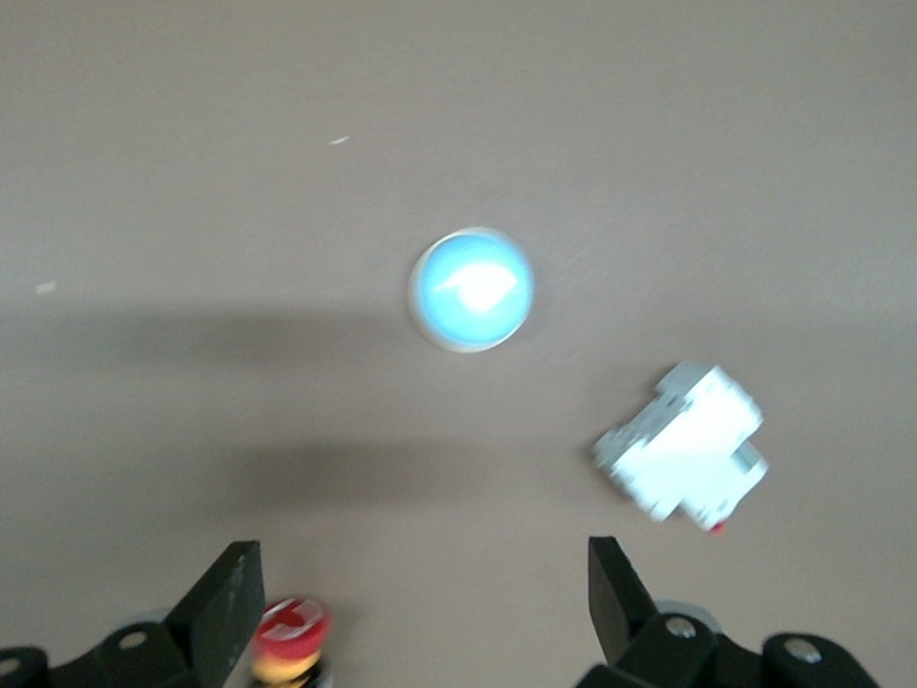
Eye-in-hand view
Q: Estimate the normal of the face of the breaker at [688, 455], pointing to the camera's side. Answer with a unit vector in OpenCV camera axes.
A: x=0.12, y=0.05, z=-0.99
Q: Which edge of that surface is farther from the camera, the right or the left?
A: Right
